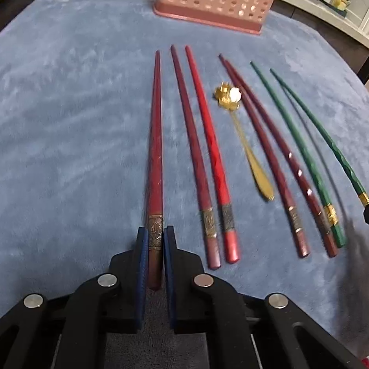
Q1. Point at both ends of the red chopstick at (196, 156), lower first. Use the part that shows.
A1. (215, 269) and (171, 45)

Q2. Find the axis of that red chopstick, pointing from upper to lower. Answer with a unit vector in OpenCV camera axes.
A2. [0.13, 0.88, -0.46]

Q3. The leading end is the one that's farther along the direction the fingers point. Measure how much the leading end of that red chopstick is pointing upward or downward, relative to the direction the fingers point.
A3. up by 43°

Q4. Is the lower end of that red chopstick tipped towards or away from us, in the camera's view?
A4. towards

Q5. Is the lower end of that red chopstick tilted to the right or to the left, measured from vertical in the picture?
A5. right

